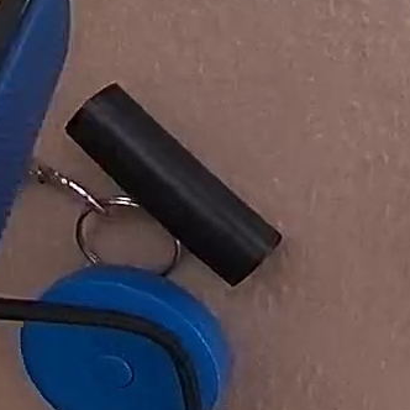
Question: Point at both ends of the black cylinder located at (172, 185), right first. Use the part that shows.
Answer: (261, 266) and (86, 100)

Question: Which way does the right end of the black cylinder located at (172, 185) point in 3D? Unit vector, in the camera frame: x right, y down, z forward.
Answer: [0.71, 0.70, 0.03]

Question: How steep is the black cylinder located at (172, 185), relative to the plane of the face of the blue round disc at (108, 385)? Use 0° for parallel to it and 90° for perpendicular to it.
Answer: 2 degrees

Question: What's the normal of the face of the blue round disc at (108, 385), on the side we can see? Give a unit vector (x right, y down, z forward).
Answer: [-0.27, 0.35, -0.90]

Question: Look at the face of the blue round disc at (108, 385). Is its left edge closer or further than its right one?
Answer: further

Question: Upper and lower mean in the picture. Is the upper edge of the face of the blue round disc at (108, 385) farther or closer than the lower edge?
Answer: closer

